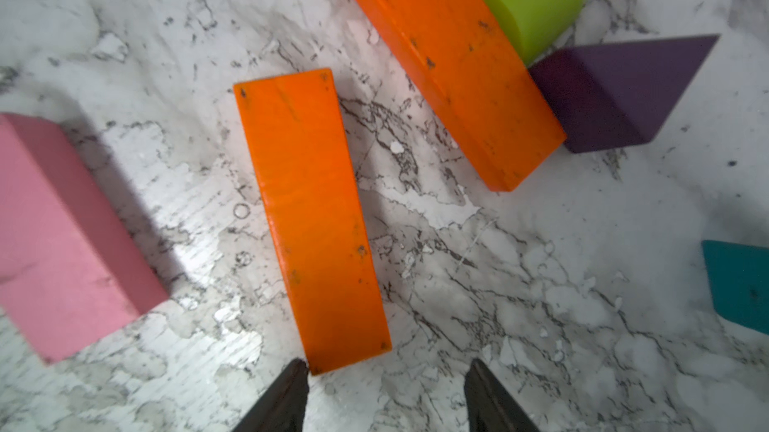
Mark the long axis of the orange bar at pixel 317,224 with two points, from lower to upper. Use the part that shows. 352,365 and 280,74
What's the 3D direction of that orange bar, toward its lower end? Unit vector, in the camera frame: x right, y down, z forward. [0.22, 0.97, 0.12]
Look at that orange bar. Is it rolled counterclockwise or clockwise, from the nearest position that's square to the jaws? CCW
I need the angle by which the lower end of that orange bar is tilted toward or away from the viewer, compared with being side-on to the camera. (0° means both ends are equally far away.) 7 deg away
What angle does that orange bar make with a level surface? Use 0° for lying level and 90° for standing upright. 0 deg
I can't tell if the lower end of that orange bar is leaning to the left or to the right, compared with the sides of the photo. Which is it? right
